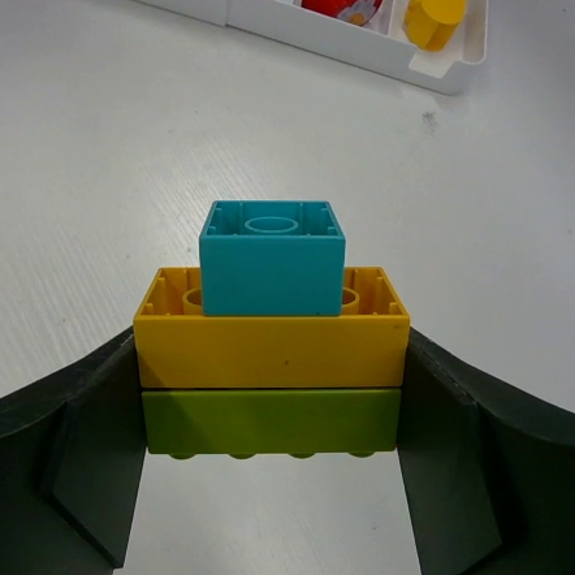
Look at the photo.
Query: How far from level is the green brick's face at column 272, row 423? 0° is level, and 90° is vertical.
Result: 47 degrees
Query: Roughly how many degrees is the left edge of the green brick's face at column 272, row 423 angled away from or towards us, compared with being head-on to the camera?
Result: Towards by 1 degree
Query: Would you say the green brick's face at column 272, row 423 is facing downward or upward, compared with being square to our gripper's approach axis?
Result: Up
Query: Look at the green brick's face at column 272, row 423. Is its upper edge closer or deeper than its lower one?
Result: Closer
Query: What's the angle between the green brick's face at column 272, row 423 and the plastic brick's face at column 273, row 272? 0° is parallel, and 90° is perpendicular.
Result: 1 degree
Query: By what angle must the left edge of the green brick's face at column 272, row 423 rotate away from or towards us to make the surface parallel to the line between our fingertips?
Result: Turn it away from us by 2 degrees
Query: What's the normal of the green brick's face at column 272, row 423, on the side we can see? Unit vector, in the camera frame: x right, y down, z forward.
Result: (0.05, 0.44, -0.90)
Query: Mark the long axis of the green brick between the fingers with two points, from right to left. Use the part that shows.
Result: column 402, row 420 and column 141, row 423
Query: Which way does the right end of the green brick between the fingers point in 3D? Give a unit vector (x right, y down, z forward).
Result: (1.00, -0.01, 0.05)
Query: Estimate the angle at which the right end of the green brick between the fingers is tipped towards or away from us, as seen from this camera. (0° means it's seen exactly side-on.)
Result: Away by 1 degree
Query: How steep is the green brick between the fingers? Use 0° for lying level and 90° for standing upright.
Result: 10 degrees
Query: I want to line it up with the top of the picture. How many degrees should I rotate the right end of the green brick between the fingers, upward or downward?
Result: Turn it down by 1 degree
